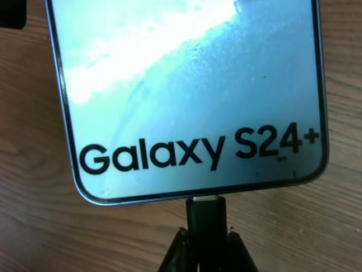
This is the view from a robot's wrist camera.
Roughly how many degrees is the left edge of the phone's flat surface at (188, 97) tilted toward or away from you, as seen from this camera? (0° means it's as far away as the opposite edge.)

Away from me by 4 degrees.

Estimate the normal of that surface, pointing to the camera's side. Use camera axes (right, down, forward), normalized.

(-0.10, 0.07, -0.99)

